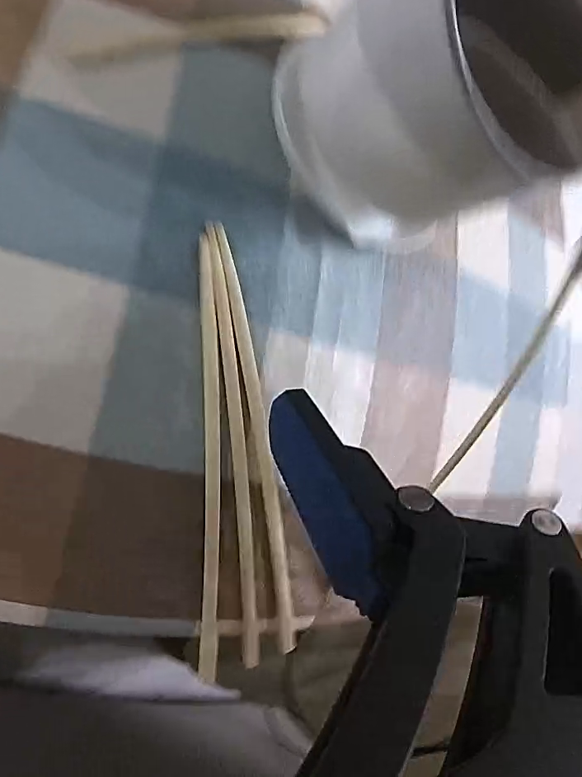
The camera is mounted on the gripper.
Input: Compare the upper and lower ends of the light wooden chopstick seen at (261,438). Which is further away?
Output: lower
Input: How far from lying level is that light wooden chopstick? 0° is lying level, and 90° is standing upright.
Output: 1°
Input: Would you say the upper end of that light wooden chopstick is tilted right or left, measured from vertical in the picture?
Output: left
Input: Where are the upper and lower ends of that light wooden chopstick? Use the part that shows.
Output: (218,223) and (287,652)
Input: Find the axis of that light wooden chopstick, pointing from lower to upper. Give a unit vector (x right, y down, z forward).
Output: x=-0.19, y=-0.97, z=-0.14
